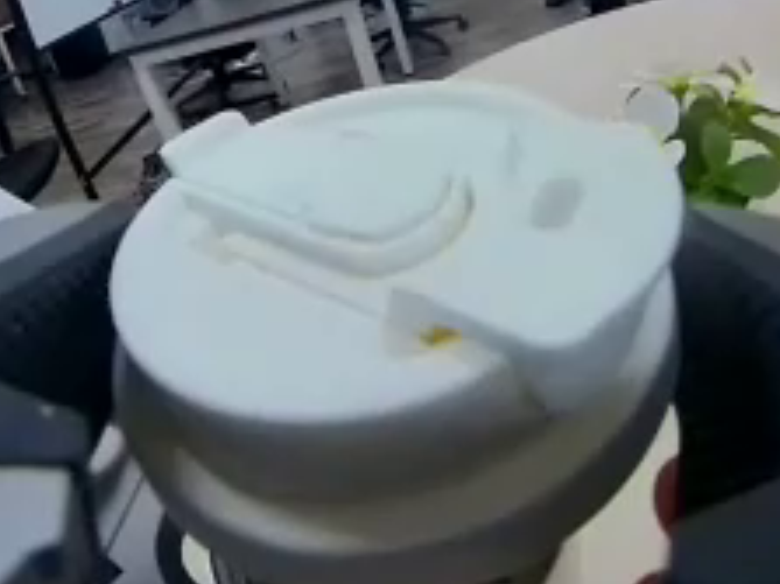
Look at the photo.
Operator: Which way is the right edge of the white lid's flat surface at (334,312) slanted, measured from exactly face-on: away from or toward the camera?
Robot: toward the camera
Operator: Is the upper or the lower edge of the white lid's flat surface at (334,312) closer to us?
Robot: the lower edge
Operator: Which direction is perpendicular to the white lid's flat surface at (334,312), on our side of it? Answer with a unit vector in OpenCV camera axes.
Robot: (-0.13, -0.38, -0.91)
